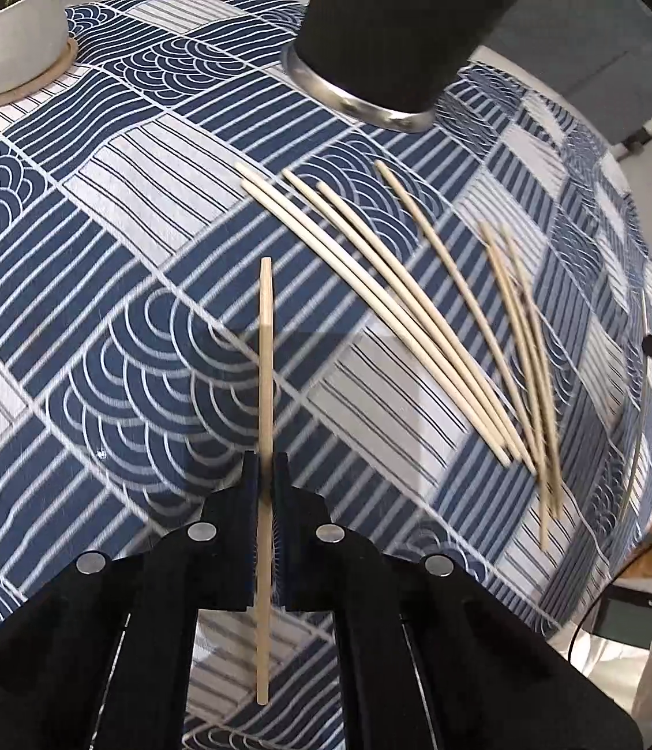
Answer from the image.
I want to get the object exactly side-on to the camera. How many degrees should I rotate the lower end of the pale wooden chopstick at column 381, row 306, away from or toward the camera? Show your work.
Ends: lower column 505, row 466; upper column 234, row 167
Axis, upper to lower (right, down, forward): [0.68, 0.72, 0.14]
Result: Turn it 9 deg toward the camera.
